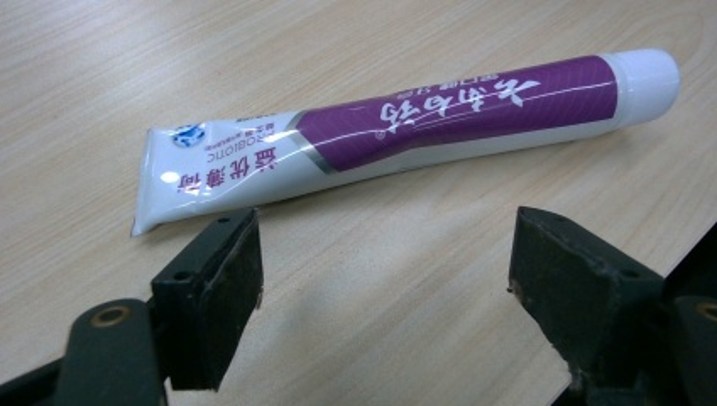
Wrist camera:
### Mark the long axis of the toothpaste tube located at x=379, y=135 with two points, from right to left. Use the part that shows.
x=678, y=78 and x=118, y=186

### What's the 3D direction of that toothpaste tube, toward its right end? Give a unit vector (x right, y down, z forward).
(0.98, -0.18, -0.08)

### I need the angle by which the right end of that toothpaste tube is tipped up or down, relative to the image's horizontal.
11 deg up

